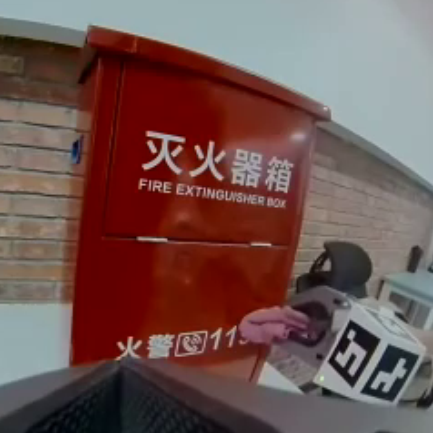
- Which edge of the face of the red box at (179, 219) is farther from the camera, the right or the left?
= Right.
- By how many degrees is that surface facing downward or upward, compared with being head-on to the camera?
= 12 degrees down.
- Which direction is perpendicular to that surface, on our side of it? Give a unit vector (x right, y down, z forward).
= x=0.55, y=0.17, z=-0.81
